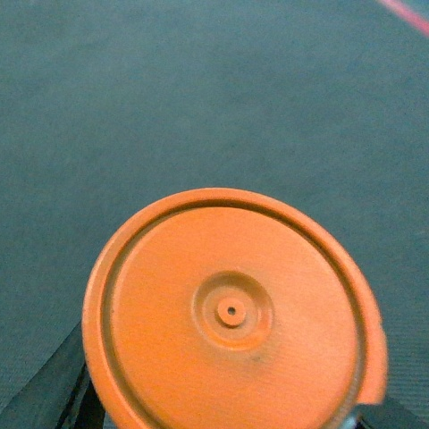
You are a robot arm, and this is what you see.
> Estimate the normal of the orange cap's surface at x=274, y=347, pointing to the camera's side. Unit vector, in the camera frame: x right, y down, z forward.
(0.17, -0.27, -0.95)
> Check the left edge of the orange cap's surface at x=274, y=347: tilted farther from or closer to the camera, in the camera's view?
closer
